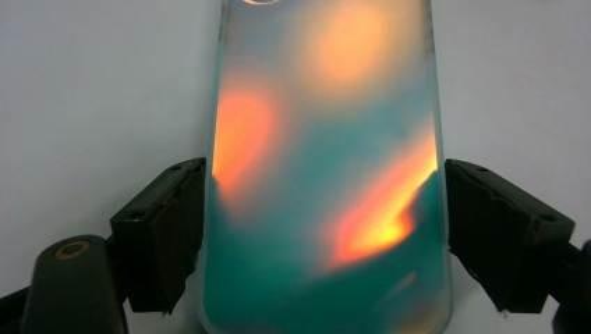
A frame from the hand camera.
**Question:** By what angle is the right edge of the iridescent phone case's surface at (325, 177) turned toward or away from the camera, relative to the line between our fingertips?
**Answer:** 1° toward the camera

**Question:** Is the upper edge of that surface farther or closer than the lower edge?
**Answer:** farther

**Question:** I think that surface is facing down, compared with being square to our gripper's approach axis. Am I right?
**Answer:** no

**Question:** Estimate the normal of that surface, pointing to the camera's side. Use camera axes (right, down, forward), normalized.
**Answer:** [-0.01, -0.22, -0.98]

